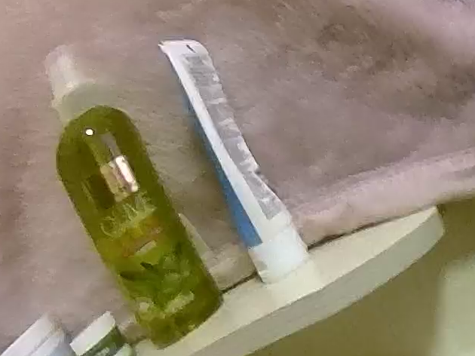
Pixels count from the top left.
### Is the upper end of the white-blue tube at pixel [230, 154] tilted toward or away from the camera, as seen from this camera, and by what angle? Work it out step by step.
Ends: upper [180, 32]; lower [288, 277]
Axis, lower to upper (right, down, forward): x=-0.44, y=-0.89, z=0.06
Result: away from the camera by 6°

